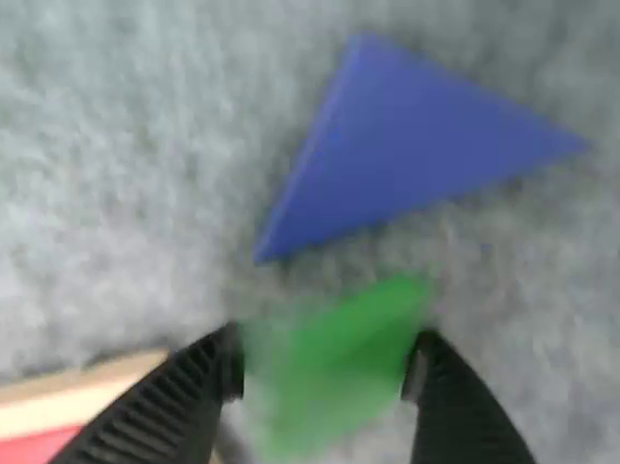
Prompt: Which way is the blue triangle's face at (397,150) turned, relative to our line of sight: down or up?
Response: down

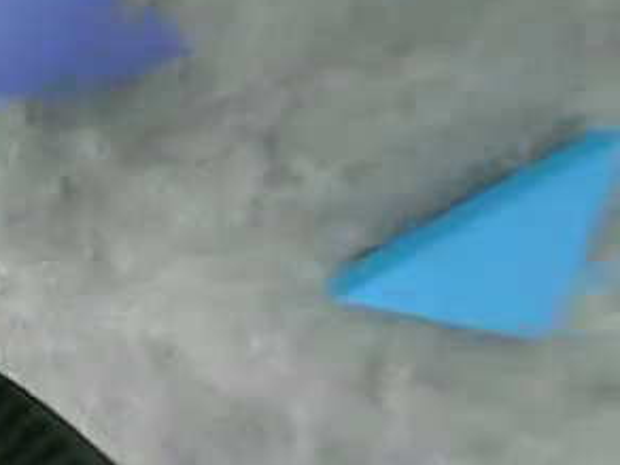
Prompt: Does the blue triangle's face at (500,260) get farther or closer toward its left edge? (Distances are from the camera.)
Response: closer

